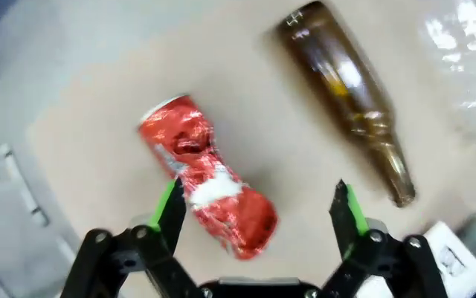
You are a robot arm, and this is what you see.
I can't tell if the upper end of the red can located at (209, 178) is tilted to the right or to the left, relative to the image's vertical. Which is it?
To the left
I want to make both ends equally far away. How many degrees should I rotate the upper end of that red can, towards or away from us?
Turn it 8° away from us
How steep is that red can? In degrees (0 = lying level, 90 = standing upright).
1°
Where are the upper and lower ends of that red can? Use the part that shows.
(159, 104) and (262, 250)
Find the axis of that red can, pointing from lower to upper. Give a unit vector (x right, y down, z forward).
x=-0.56, y=-0.82, z=-0.09
